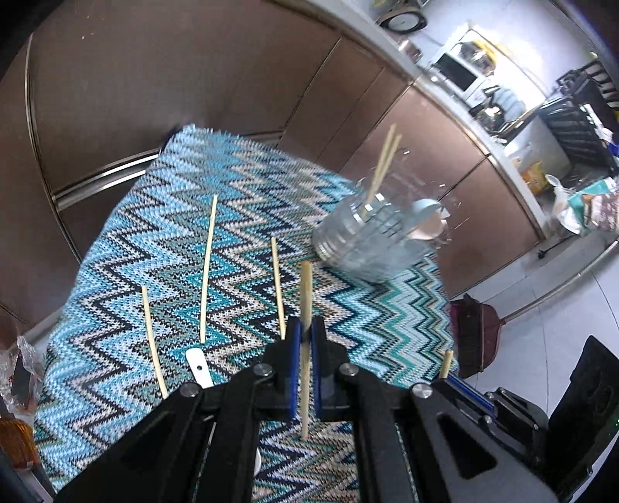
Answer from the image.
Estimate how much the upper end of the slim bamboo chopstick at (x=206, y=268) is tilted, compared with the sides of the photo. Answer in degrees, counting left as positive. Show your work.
Ends: upper (x=216, y=194); lower (x=202, y=343)
Result: -5

